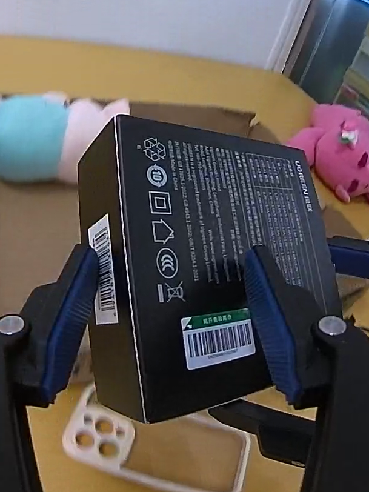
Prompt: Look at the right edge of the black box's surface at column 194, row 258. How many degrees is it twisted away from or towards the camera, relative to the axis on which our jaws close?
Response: 27 degrees away

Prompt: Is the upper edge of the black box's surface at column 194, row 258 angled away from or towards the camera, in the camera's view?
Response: away

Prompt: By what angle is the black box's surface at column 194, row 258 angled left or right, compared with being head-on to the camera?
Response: 32 degrees right

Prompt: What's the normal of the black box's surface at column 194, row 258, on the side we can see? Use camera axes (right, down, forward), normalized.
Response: [0.50, -0.20, -0.84]

